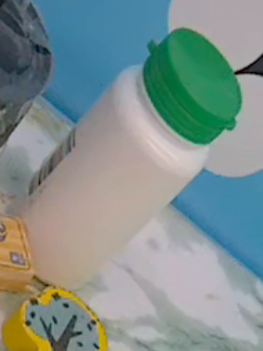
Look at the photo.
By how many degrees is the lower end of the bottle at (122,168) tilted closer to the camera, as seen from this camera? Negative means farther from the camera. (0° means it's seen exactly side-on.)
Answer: -26
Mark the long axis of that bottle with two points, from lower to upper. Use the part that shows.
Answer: (34,272) and (221,52)
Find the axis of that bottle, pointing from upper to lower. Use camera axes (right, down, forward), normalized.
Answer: (-0.63, 0.65, 0.42)
